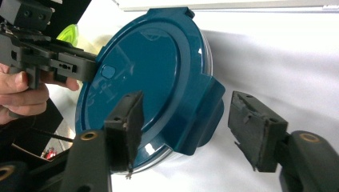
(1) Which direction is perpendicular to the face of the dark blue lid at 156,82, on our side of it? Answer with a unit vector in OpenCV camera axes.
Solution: (-0.56, -0.35, -0.75)
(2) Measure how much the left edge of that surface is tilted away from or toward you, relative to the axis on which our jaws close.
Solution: away by 34°
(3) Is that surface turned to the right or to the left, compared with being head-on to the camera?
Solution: left
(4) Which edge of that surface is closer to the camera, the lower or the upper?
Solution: lower
